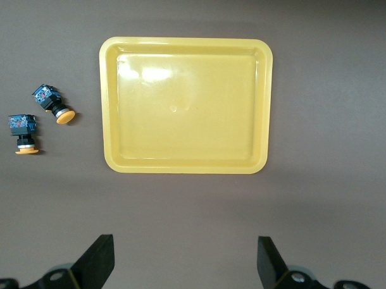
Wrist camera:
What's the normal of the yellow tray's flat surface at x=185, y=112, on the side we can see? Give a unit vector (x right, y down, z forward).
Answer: (-0.03, 0.14, -0.99)
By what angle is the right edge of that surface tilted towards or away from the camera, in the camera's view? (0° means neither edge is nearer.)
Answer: 4 degrees towards the camera
